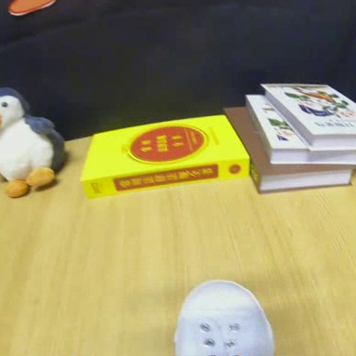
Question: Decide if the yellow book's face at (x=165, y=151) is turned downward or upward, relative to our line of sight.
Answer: Up

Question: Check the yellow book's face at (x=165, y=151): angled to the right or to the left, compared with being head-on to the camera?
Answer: Left

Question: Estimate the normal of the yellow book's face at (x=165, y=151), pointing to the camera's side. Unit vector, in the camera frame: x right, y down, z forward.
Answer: (-0.12, -0.80, -0.59)

